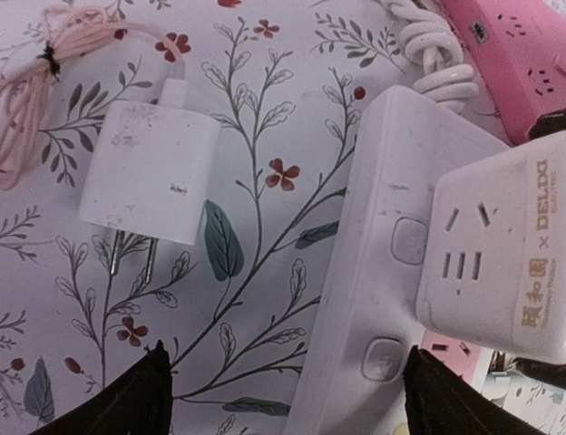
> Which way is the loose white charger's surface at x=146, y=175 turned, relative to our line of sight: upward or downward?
Upward.
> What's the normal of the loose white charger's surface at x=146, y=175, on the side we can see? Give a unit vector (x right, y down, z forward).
x=0.21, y=-0.10, z=-0.97
